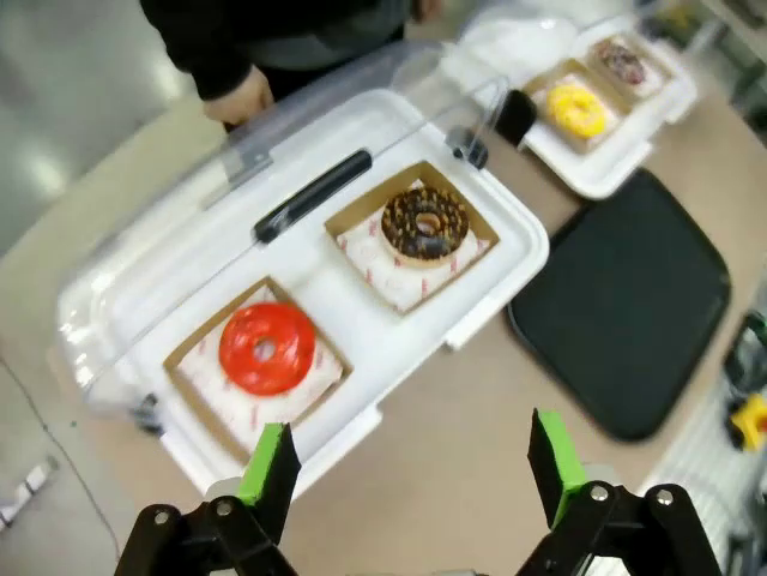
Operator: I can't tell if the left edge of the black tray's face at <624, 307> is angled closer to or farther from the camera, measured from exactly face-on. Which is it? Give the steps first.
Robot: Normal (right, down, forward): [0.09, -0.29, -0.95]
Result: closer
